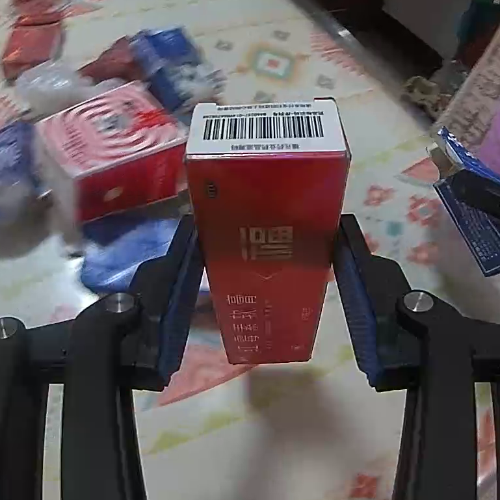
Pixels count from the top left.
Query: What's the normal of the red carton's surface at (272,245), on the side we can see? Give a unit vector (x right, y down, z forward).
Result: x=0.00, y=0.79, z=-0.61
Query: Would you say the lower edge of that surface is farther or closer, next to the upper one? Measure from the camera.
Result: farther
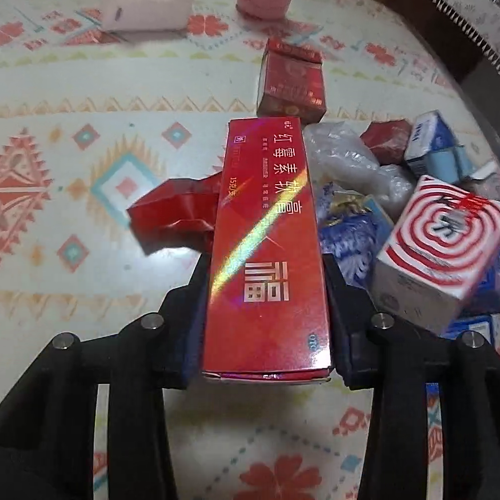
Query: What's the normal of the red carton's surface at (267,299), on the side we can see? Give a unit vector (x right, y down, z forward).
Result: x=-0.11, y=-0.54, z=-0.83
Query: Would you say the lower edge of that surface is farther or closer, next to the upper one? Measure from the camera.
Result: closer
